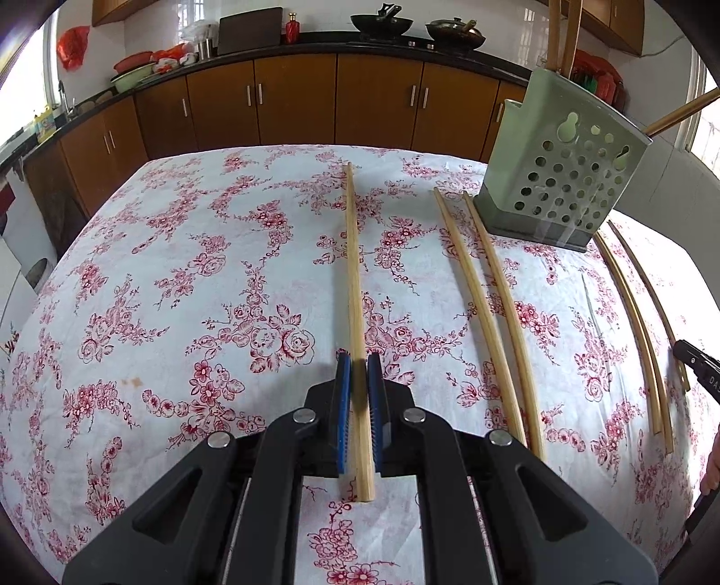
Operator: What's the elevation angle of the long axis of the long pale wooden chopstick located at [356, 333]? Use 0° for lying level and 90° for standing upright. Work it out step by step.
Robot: Ends: upper [348, 163]; lower [365, 501]
Axis, lower to upper (right, down, forward): [-0.05, -0.78, 0.63]
Up: [0.07, -0.62, -0.78]
Result: 1°
